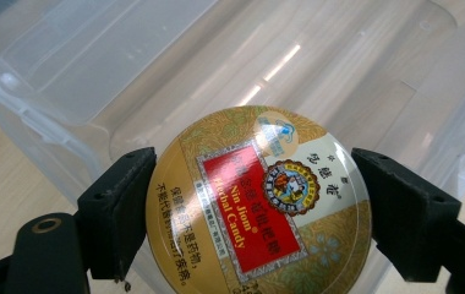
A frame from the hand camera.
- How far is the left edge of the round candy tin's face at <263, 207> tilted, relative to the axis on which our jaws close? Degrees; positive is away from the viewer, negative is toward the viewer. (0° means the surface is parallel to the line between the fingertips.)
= 1
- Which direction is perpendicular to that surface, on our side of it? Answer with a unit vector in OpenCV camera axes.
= [0.00, -0.35, -0.94]
